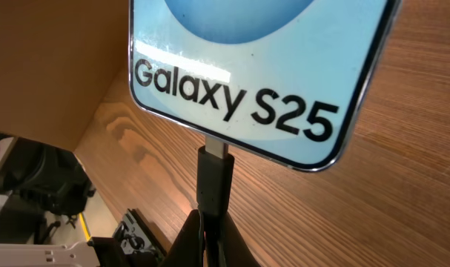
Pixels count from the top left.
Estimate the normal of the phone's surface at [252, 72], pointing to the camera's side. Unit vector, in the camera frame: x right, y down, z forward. (-0.49, 0.23, -0.84)
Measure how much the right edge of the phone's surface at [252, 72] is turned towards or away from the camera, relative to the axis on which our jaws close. 33° towards the camera
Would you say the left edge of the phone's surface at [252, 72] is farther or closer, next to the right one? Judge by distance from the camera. farther
